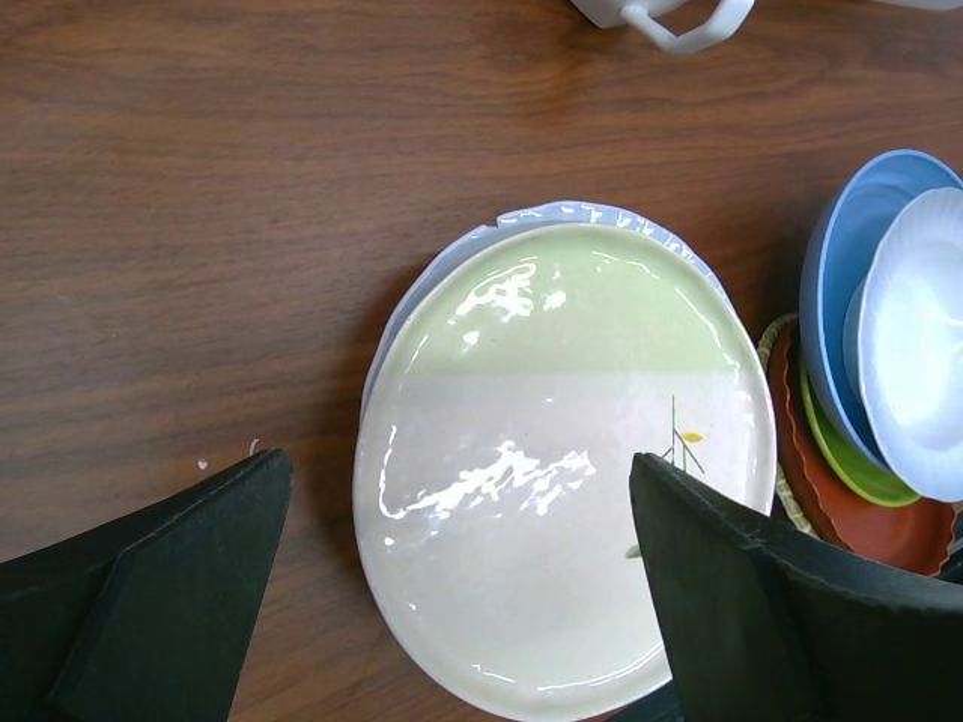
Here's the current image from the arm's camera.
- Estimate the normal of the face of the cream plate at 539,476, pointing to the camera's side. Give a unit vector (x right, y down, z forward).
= [0.42, -0.02, -0.91]
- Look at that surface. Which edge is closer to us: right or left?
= Left.
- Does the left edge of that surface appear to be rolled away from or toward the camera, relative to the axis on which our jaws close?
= Toward.
